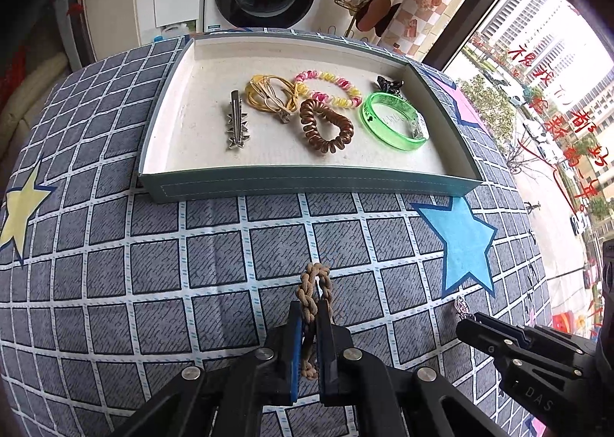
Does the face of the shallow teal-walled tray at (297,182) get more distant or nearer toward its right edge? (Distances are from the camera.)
More distant.
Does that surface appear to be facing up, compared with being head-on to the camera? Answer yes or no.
No.
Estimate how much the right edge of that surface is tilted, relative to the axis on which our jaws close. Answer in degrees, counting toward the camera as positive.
-9
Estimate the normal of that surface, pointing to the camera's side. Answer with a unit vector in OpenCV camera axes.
(0.15, 0.93, -0.34)
